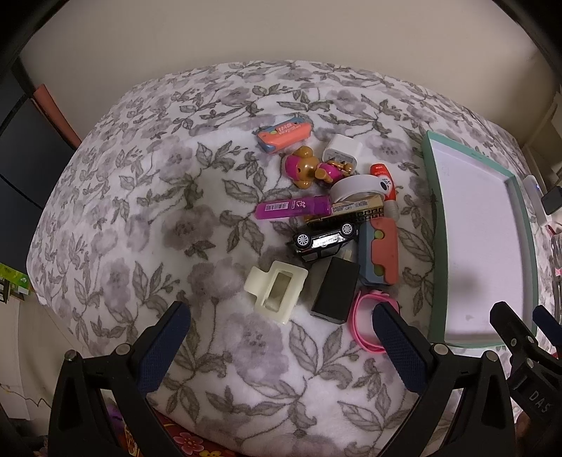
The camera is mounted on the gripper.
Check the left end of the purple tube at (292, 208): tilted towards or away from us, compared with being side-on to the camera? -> Away.
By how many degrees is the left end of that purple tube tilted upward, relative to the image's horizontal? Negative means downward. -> -6
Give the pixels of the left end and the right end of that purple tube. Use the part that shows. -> (254, 212) and (330, 204)
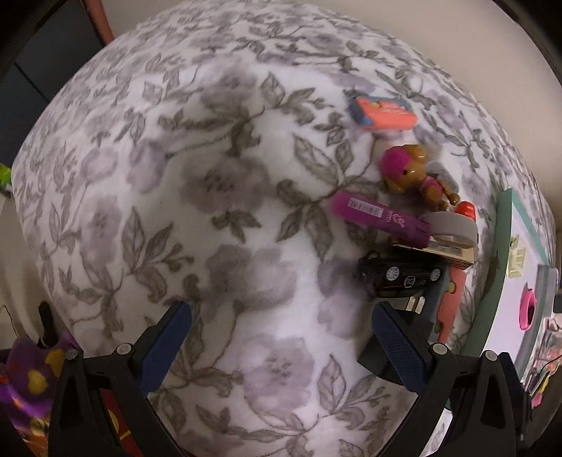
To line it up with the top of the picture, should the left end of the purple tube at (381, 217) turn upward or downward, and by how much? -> Turn it 23 degrees down.
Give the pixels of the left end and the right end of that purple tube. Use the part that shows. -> (332, 197) and (429, 240)
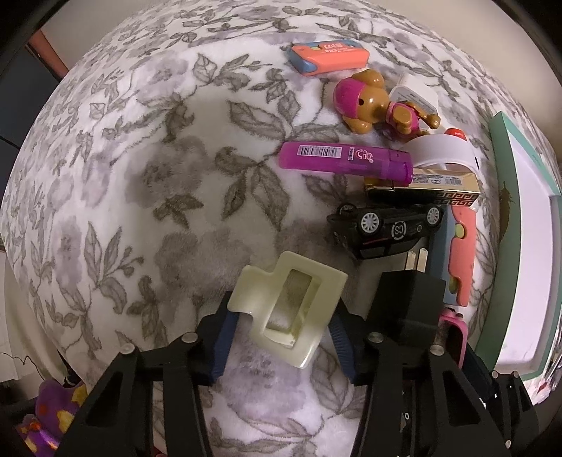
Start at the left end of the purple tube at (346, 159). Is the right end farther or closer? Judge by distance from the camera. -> Closer.
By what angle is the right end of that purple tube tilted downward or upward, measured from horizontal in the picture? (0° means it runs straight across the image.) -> 6 degrees down.
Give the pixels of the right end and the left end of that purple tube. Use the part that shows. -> (413, 169) and (278, 155)
